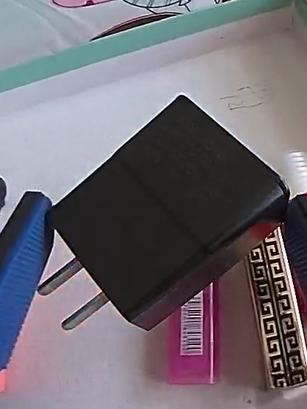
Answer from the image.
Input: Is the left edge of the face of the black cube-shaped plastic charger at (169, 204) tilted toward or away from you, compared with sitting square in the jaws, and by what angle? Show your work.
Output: Normal (right, down, forward): [-0.27, -0.36, -0.89]
Line between the fingertips: [1.00, 0.01, -0.02]
Result: Away by 15 deg
